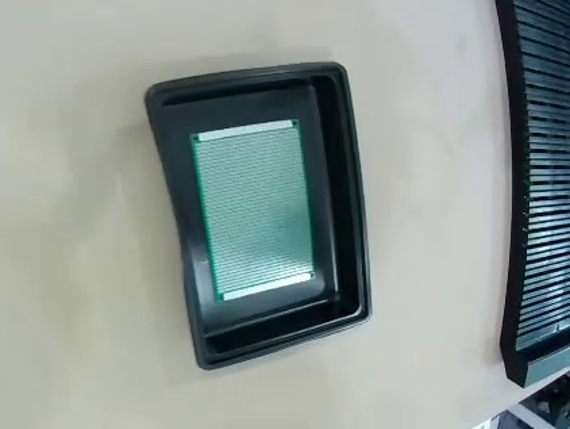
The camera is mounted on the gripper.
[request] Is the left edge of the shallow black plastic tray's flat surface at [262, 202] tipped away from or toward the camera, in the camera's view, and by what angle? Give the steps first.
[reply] Normal (right, down, forward): [0.43, 0.14, -0.89]
Result: 23 degrees toward
